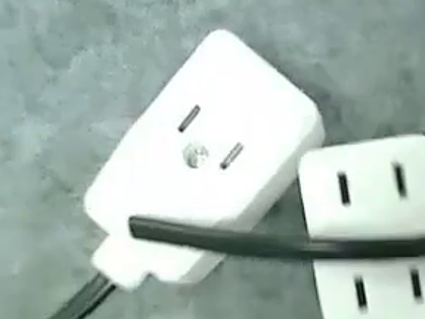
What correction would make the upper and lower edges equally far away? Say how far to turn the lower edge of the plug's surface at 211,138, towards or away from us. Turn it 18° away from us
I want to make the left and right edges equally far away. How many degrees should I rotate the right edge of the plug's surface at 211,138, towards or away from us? Turn it 14° away from us
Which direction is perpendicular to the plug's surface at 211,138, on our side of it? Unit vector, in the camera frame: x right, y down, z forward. [-0.24, -0.27, -0.93]
